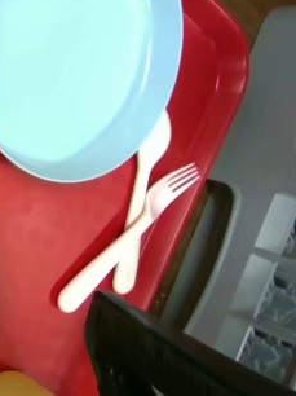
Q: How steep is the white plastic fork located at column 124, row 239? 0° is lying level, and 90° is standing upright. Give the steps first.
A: Ends: lower column 61, row 310; upper column 192, row 163
Axis, upper to lower (right, down, forward): (-0.54, 0.69, -0.48)
Up: (0.79, 0.20, -0.58)
Result: 0 deg.
